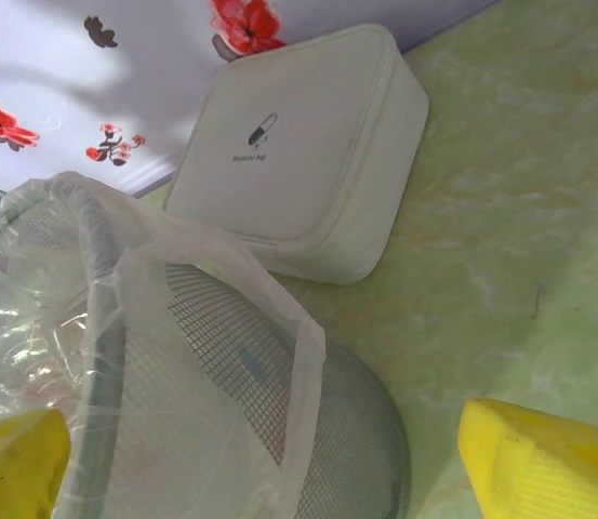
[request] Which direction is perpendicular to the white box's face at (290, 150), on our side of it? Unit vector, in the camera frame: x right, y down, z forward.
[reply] x=-0.57, y=-0.33, z=-0.75
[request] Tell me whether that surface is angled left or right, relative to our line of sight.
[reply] left
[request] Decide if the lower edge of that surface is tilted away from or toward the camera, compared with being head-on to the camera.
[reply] toward
